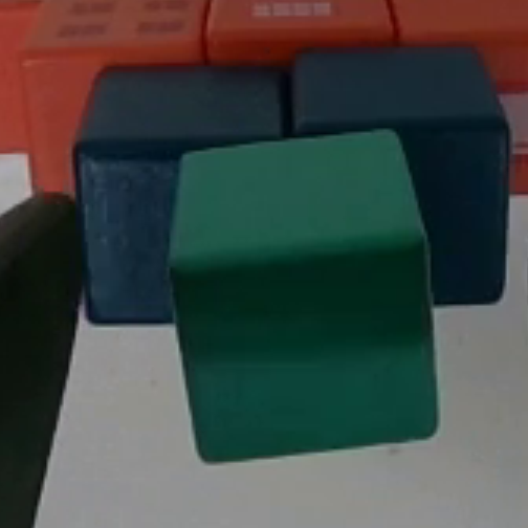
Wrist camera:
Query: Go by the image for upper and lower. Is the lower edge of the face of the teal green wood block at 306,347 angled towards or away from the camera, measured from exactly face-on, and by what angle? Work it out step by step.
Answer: Normal (right, down, forward): [-0.01, 0.49, -0.87]
Result: 33° away.
